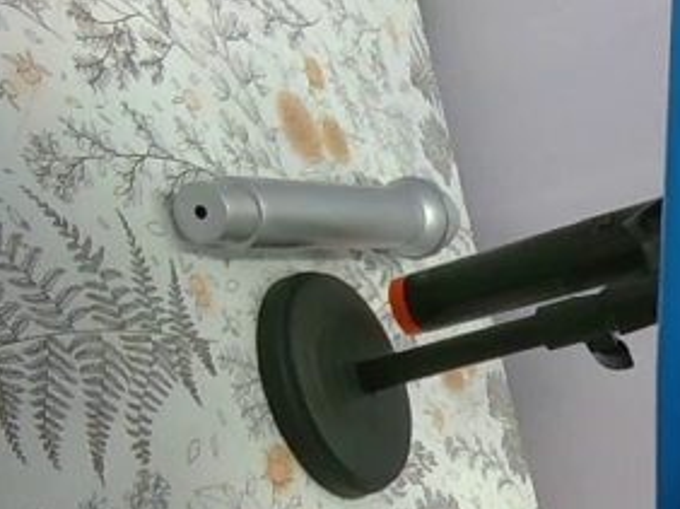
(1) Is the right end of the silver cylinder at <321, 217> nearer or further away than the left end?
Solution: further away
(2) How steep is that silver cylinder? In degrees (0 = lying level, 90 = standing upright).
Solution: 4 degrees
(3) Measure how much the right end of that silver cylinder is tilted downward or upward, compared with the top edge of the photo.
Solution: 1 degree downward
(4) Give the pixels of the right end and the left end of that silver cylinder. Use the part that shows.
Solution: <457, 220> and <172, 213>
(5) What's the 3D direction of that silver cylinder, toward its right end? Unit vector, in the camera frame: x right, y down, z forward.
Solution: (0.49, -0.04, 0.87)
